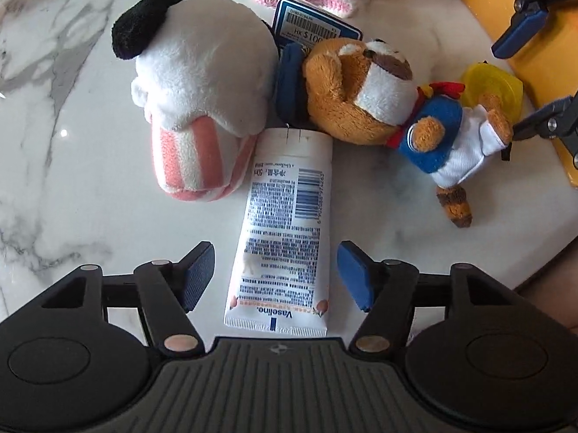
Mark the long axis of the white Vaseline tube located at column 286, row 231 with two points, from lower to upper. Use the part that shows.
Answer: column 277, row 334 and column 294, row 128
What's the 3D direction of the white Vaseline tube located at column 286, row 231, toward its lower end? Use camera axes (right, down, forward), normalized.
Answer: [-0.08, 0.99, -0.09]
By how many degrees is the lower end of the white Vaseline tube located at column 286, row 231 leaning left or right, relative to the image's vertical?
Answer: 5 degrees left
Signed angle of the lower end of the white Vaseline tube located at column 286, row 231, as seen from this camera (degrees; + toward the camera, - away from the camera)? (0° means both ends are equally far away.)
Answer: 3
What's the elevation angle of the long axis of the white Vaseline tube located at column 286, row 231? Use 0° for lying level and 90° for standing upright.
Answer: 3 degrees
